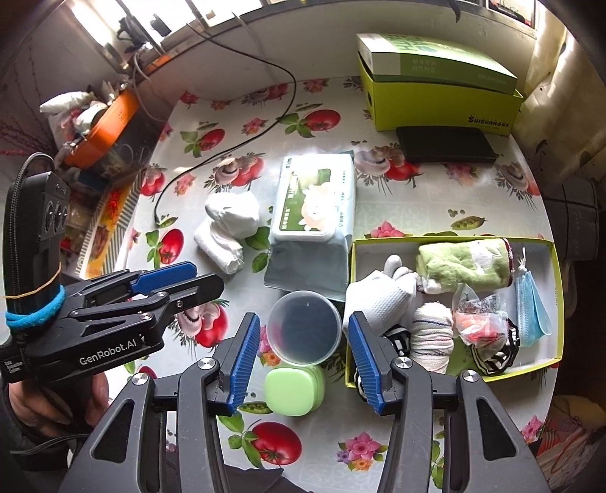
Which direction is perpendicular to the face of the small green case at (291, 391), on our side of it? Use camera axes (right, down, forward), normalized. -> (-0.26, -0.38, -0.89)
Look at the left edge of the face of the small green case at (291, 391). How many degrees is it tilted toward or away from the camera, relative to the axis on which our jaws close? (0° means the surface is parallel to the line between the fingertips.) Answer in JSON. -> {"direction": "away", "degrees": 15}
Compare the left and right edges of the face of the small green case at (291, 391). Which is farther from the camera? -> the left edge
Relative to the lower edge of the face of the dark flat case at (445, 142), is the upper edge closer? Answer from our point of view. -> no
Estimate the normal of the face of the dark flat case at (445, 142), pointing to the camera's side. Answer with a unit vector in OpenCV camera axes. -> (-0.28, -0.35, -0.89)
